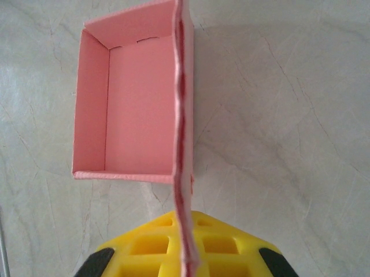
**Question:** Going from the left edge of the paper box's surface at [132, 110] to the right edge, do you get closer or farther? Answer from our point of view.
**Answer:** closer

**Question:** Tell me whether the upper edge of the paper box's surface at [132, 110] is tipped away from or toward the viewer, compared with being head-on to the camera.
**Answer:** away from the viewer

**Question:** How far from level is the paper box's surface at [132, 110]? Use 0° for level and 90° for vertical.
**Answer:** 2°

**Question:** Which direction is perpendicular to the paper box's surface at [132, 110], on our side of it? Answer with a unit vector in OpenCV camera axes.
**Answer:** (-0.30, -0.07, -0.95)

